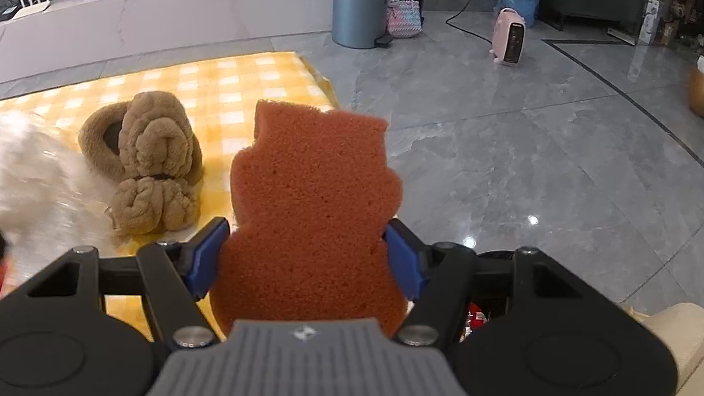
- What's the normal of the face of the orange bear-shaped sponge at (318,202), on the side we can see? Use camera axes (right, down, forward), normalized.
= x=0.23, y=-0.37, z=-0.90
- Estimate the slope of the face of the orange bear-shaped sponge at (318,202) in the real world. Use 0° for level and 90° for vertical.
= 24°.
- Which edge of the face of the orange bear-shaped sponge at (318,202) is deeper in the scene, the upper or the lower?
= The upper edge.
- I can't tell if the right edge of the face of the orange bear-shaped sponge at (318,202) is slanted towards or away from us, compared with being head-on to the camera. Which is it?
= Away from us.
